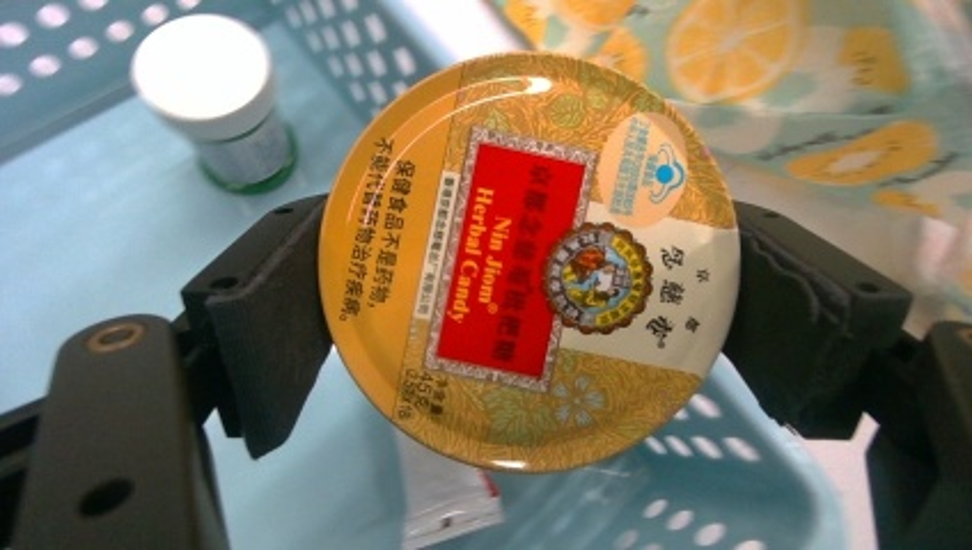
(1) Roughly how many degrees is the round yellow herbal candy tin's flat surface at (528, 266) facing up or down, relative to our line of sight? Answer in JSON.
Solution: {"direction": "none", "degrees": 0}
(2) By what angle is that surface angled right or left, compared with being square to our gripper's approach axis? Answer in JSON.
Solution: {"direction": "right", "degrees": 1}
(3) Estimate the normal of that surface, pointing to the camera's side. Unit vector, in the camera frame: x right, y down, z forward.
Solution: x=0.01, y=0.02, z=-1.00
